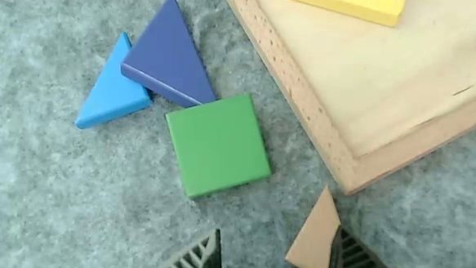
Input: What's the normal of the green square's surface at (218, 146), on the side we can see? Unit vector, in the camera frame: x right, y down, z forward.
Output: x=-0.02, y=-0.24, z=-0.97
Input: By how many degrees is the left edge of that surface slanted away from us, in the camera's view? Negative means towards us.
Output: 4
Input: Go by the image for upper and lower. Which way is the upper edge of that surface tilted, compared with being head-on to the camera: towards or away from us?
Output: away from us
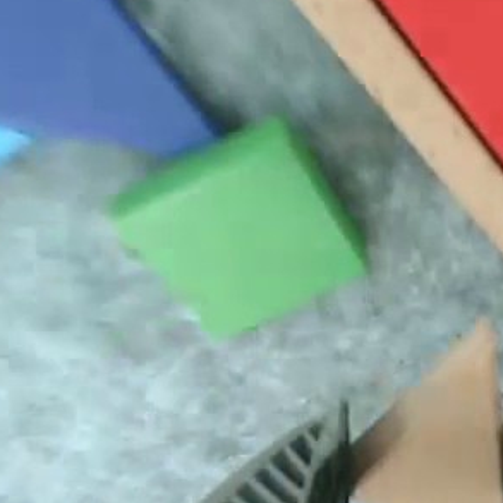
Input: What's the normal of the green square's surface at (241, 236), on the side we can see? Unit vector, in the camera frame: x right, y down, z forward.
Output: x=-0.09, y=0.60, z=-0.80
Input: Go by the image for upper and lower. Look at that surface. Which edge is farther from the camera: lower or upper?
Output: the lower edge
